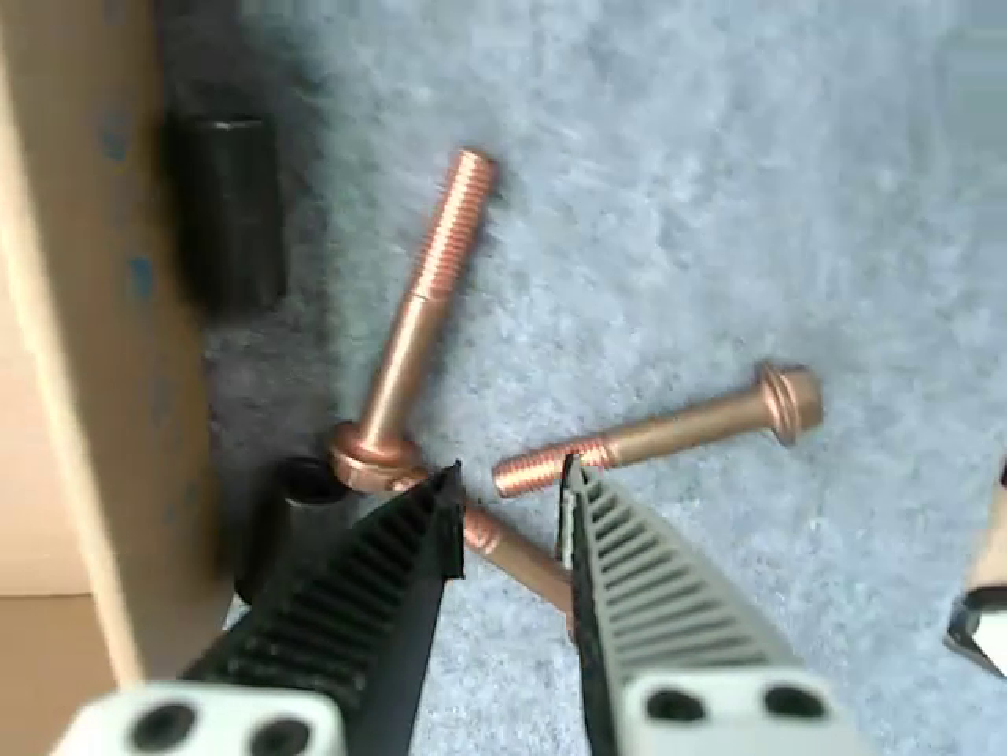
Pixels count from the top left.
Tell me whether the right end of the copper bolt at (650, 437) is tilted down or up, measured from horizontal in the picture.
Up.
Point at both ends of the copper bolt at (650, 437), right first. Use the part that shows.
(822, 395) and (492, 476)
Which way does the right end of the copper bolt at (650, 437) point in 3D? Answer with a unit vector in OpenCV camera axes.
[0.96, -0.25, -0.10]
